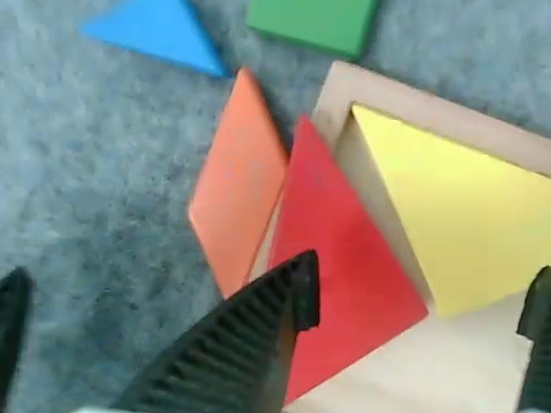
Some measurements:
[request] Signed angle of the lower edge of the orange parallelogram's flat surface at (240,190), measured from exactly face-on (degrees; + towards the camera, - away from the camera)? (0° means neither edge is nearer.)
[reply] -3
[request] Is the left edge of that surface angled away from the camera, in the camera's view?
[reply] yes
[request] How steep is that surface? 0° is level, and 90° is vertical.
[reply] 4°
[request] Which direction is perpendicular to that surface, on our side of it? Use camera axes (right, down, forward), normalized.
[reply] x=-0.32, y=0.08, z=-0.95
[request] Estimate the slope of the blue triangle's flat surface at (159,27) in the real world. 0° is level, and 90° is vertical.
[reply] 2°
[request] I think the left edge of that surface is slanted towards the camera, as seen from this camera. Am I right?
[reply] no
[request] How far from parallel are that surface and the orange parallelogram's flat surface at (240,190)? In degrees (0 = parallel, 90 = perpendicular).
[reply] 3°
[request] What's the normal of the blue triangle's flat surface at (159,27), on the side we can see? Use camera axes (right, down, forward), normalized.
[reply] x=-0.27, y=0.11, z=-0.96
